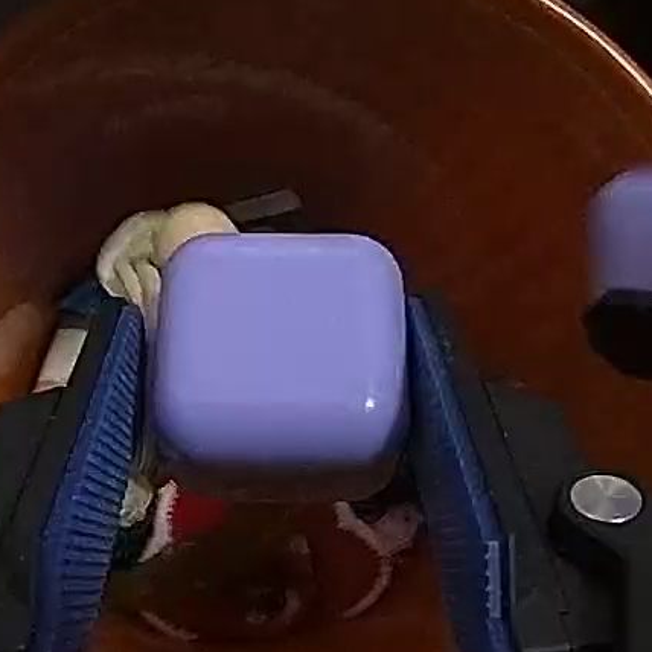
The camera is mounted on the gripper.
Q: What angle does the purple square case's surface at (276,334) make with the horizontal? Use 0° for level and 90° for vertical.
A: 23°.
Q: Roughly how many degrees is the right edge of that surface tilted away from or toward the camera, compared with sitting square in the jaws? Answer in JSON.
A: {"direction": "none", "degrees": 0}
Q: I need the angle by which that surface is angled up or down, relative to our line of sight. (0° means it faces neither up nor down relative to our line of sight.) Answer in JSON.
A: {"direction": "up", "degrees": 31}
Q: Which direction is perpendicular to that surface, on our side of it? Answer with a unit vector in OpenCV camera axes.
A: x=0.06, y=-0.52, z=-0.85
